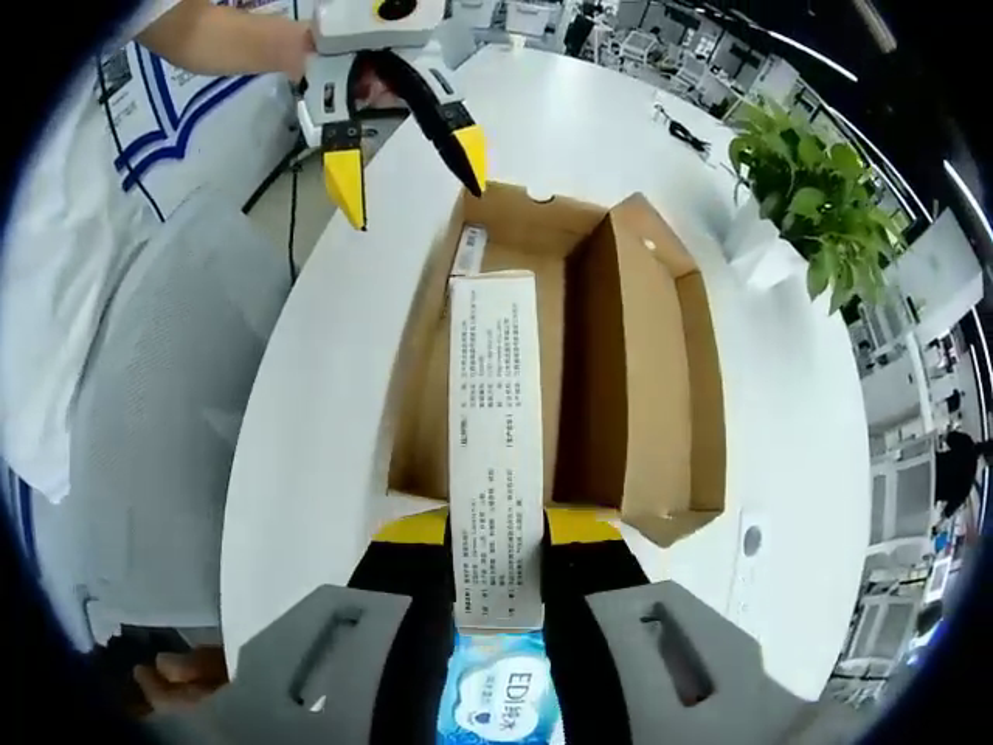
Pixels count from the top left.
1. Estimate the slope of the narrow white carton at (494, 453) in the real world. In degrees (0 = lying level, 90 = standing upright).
8 degrees
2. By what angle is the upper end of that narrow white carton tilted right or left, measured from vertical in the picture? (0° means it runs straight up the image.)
1 degree left
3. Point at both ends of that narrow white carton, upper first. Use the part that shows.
(492, 272) and (496, 631)
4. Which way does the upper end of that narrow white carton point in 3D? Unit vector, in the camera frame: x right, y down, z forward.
[-0.01, -0.97, 0.23]
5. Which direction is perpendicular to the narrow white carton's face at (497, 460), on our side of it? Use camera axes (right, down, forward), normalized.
[-0.03, -0.22, -0.97]
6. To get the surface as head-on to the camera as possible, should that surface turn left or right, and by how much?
Turn it 2 degrees right
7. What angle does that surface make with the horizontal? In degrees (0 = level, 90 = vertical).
12 degrees
